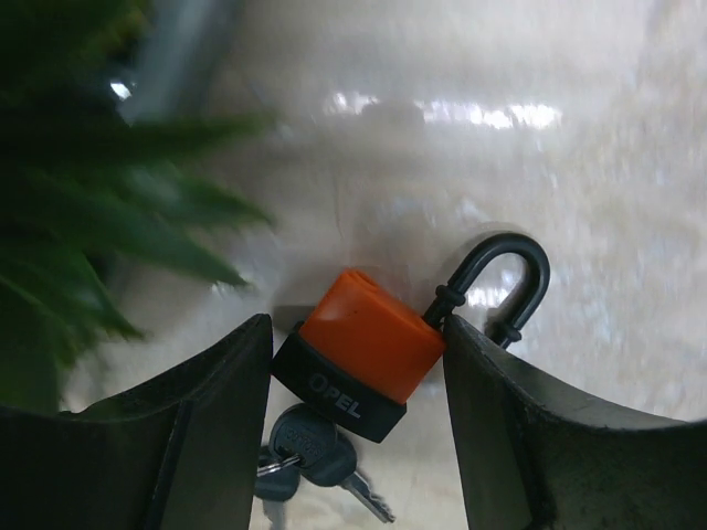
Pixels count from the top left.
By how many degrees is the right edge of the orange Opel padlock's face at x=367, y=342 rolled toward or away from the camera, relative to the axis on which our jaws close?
0 deg
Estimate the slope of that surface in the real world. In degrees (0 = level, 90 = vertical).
12 deg
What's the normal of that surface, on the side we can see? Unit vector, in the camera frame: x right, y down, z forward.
[-0.02, 0.06, -1.00]
